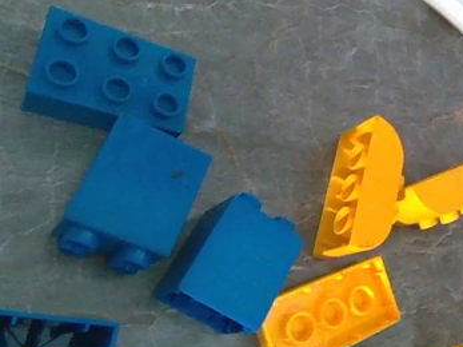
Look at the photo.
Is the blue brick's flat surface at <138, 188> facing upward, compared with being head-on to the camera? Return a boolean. true
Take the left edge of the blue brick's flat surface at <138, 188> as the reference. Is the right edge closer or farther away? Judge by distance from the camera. farther away
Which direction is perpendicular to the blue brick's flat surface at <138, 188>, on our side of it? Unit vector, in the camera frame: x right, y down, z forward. (0.36, -0.25, -0.90)
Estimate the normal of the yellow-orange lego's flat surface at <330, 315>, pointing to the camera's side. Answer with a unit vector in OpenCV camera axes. (0.36, -0.23, -0.90)
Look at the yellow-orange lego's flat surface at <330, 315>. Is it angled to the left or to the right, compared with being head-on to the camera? right
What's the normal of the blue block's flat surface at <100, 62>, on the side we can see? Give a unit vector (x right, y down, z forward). (0.36, -0.21, -0.91)
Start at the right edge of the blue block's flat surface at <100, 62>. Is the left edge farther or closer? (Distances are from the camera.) closer
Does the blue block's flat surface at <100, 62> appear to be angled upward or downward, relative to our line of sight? up
